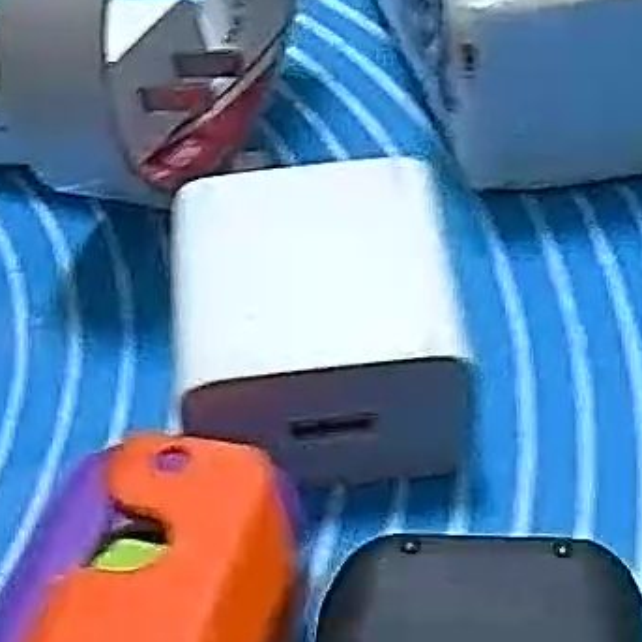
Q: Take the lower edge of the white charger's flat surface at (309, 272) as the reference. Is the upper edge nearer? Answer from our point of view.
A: Nope.
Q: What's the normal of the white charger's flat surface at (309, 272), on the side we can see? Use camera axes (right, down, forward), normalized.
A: x=-0.07, y=-0.72, z=-0.68
